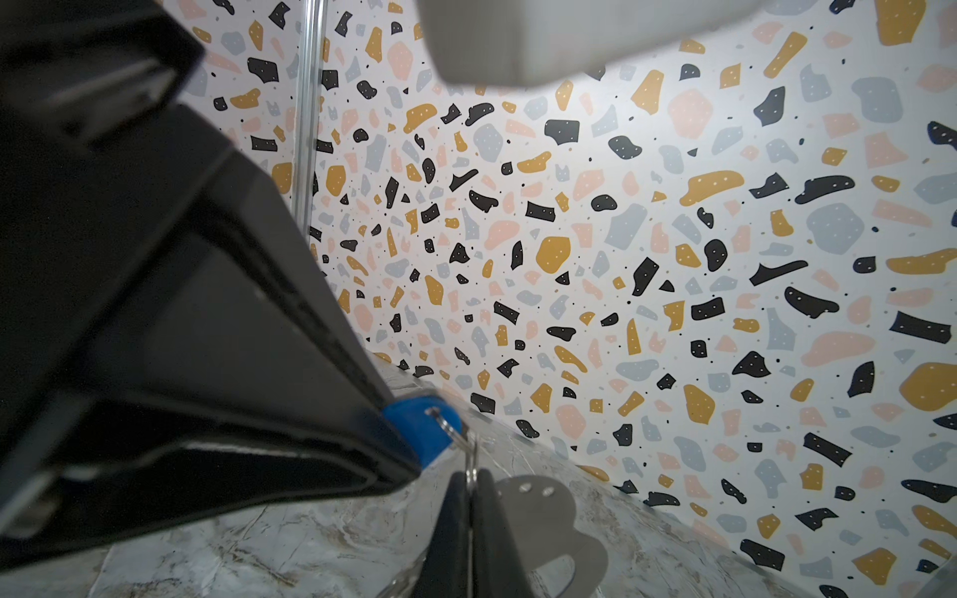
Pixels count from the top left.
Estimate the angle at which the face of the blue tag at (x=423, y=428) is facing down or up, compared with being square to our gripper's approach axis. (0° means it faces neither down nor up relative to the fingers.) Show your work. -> Normal (right, down, forward): (0.33, 0.44, -0.83)
Fingers: (-0.03, -0.46, 0.89)
Result: 0°
